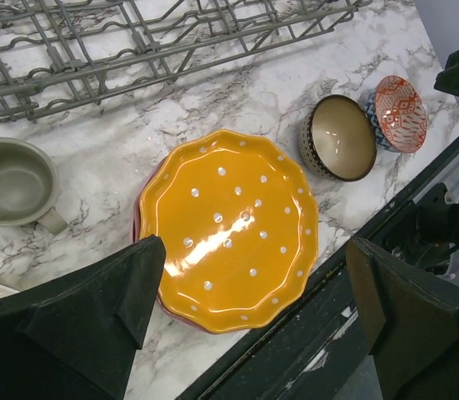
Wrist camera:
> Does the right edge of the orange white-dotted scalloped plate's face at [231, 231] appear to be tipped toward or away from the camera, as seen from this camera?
away from the camera
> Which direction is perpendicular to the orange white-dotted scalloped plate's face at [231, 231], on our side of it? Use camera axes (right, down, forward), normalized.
x=0.43, y=-0.10, z=-0.90
